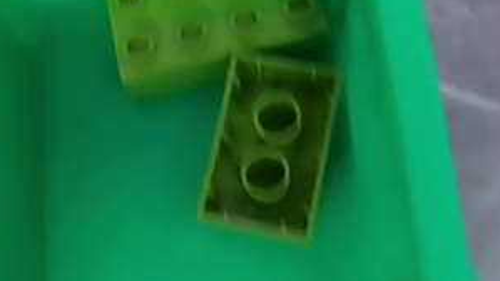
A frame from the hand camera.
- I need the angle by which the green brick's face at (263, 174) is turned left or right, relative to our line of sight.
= 5° left
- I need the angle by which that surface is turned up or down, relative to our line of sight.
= 9° up
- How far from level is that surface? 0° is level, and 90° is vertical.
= 2°
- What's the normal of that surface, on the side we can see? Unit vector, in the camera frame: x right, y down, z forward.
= x=-0.11, y=-0.21, z=-0.97
